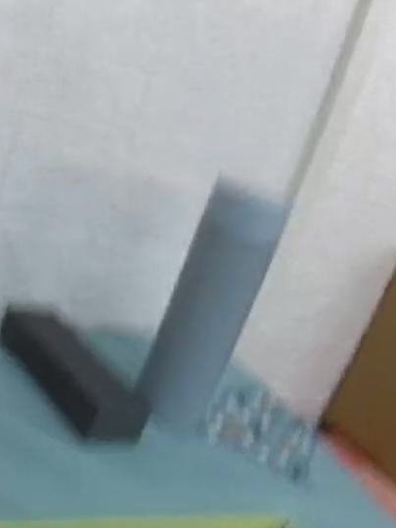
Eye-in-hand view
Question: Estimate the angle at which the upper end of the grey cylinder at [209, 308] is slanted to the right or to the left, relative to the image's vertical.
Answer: 22 degrees right

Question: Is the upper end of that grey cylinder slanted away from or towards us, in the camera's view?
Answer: towards

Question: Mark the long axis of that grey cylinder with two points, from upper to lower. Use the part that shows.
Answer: [255, 192] and [160, 422]

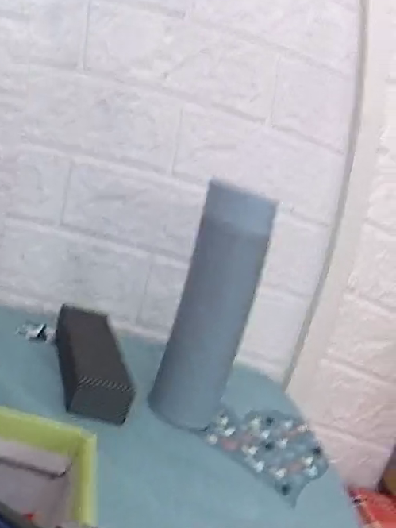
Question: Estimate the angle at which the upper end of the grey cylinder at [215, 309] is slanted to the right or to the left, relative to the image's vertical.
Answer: 16 degrees right

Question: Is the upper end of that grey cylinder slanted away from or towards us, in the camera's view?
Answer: towards

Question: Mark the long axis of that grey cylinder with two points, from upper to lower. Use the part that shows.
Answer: [243, 189] and [175, 425]

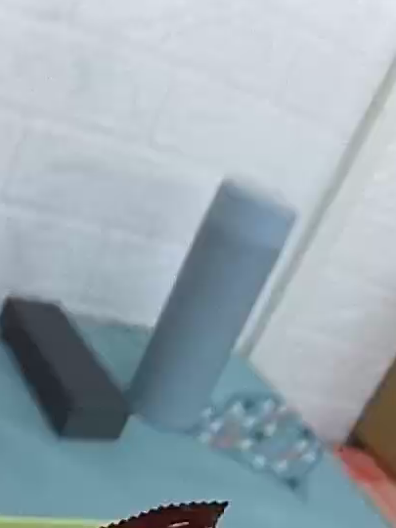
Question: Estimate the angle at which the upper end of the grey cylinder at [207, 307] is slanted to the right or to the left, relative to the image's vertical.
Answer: 25 degrees right

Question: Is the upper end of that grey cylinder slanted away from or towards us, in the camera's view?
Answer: towards

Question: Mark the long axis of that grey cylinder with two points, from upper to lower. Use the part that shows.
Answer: [261, 191] and [154, 424]

